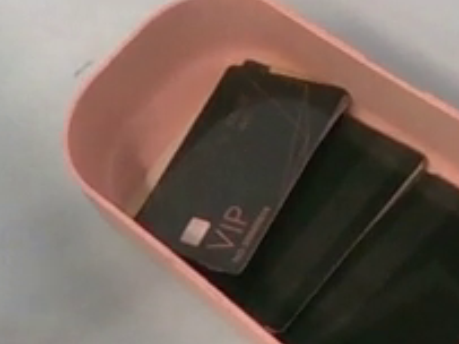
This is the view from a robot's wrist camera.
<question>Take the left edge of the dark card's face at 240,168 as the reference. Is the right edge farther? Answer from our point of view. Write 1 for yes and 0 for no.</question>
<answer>0</answer>
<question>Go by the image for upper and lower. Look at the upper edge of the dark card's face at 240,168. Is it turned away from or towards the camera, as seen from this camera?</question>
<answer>away</answer>
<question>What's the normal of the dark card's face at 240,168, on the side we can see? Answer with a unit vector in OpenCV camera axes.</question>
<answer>(-0.27, -0.54, -0.80)</answer>
